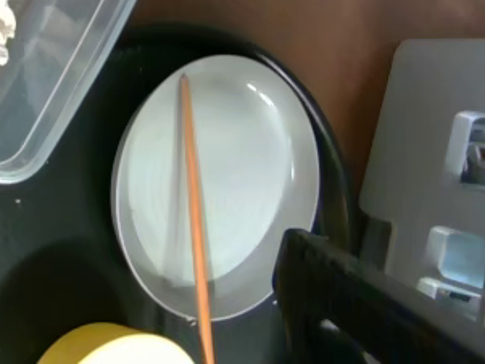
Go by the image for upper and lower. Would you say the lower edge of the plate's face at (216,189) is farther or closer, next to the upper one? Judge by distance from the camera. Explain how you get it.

Normal (right, down, forward): x=0.72, y=0.15, z=-0.68
Result: farther

